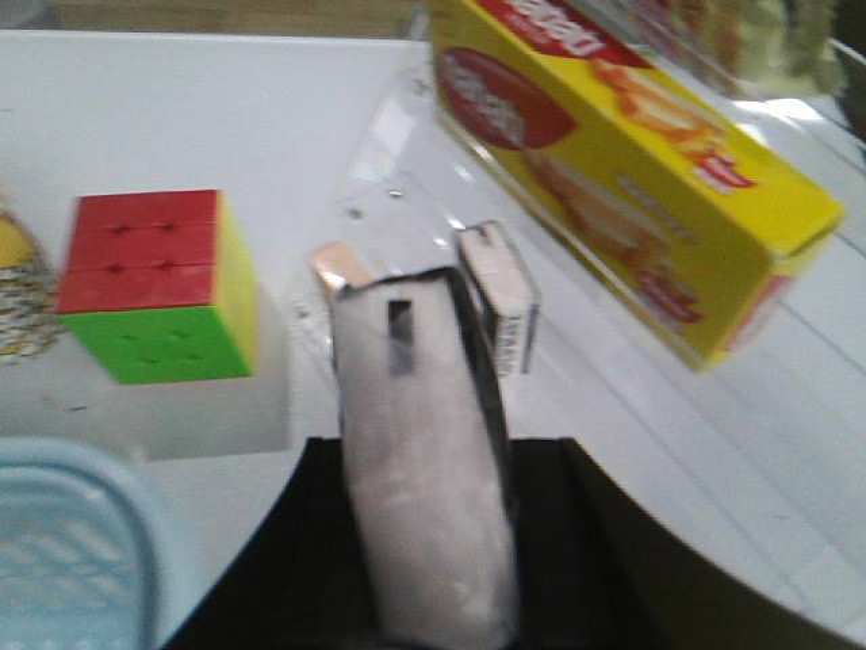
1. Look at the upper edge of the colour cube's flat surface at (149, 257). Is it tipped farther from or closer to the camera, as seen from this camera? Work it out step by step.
Normal (right, down, forward): [0.04, -0.59, -0.81]
Result: farther
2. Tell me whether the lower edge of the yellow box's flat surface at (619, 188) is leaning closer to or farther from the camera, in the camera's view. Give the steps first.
Normal (right, down, forward): [-0.80, 0.54, -0.27]
Result: farther
